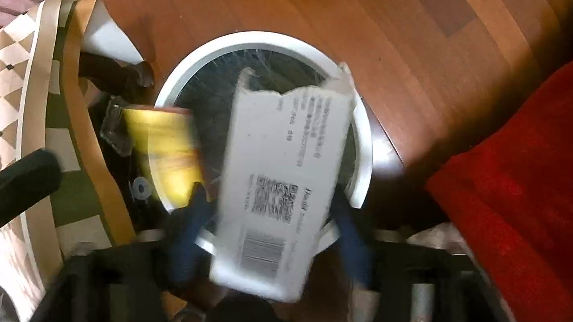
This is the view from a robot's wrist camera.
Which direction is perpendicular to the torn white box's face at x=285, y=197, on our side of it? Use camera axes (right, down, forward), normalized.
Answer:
x=-0.27, y=-0.03, z=-0.96
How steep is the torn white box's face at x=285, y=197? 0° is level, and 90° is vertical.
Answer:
10°
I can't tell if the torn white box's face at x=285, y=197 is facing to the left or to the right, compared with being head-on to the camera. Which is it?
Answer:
Left
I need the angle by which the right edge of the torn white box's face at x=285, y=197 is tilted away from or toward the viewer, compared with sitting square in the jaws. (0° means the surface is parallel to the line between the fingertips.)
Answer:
Toward by 20°
